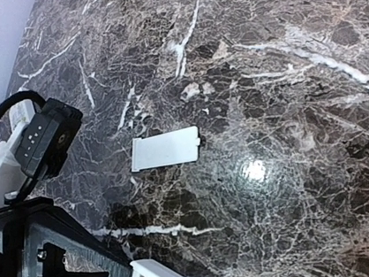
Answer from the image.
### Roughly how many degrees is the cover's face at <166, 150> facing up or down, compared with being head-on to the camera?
up by 15°

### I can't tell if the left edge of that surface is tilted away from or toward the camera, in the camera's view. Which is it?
away from the camera

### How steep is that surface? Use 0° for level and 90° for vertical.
0°

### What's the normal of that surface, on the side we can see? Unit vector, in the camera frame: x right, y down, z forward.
(-0.62, -0.22, -0.75)

